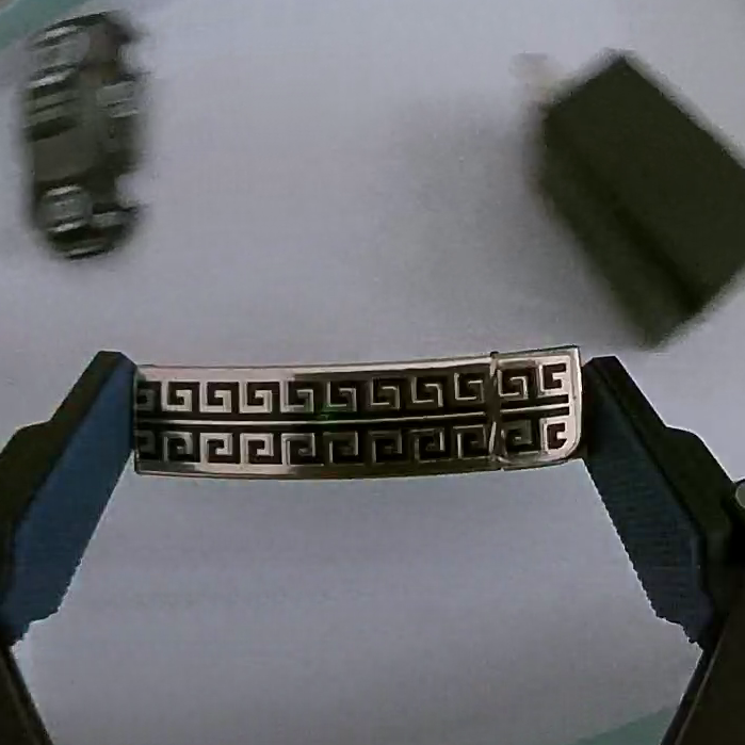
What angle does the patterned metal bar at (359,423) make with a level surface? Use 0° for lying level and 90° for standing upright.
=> 10°.
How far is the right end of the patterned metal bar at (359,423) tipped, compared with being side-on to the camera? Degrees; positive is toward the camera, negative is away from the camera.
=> 2
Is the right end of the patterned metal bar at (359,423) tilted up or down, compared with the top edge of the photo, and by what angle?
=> Up by 3°.
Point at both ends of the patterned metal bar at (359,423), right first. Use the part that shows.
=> (583,400) and (134,426)
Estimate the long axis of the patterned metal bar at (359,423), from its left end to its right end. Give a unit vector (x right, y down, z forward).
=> (1.00, -0.06, 0.00)
